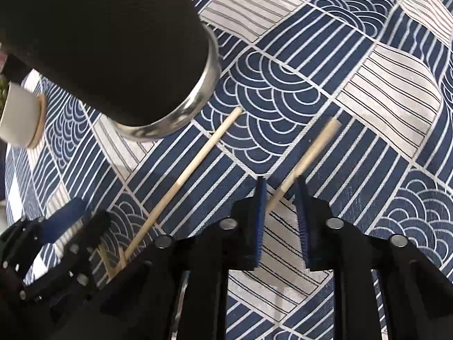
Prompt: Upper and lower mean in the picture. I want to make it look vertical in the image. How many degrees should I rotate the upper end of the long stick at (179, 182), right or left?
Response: turn it 38° left

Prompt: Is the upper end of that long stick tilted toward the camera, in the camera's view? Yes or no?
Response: yes

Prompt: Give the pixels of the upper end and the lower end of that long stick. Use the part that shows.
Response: (241, 108) and (124, 258)

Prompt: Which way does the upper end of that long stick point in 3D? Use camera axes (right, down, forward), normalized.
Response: (0.64, -0.76, -0.10)

